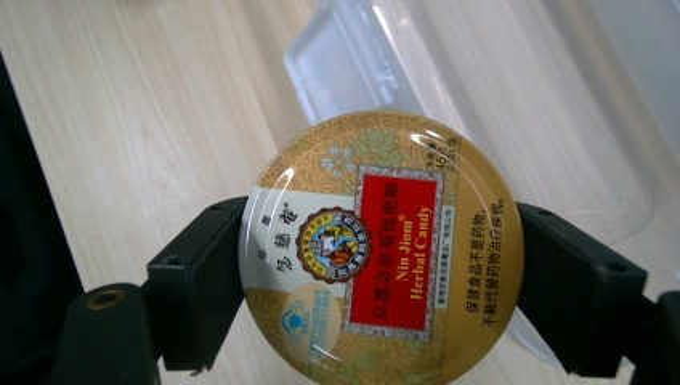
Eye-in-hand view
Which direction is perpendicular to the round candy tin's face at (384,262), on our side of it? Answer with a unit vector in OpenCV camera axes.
[-0.06, -0.03, -1.00]
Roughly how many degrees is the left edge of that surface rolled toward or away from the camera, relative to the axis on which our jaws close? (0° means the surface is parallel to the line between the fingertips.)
4° away from the camera
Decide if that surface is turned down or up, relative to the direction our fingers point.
up
